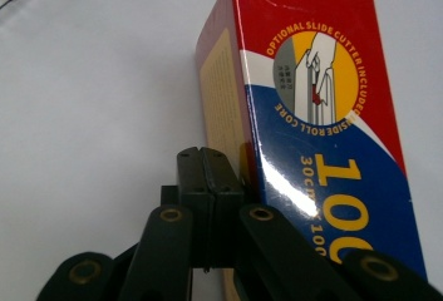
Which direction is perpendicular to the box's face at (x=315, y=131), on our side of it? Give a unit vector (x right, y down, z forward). [0.31, -0.08, -0.95]
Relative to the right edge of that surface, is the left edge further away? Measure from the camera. no
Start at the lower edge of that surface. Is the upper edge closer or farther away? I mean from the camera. farther away
